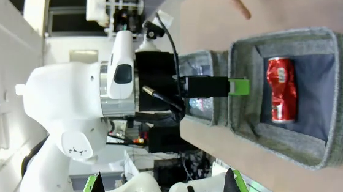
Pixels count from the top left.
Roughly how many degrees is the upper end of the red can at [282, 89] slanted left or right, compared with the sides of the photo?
Left by 7 degrees
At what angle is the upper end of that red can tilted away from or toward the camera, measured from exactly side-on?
Away by 7 degrees
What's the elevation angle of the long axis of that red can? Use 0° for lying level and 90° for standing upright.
1 degree
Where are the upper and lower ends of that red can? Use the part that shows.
[277, 57] and [285, 122]
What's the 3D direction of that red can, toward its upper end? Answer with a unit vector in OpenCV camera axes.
x=-0.07, y=-0.99, z=0.13
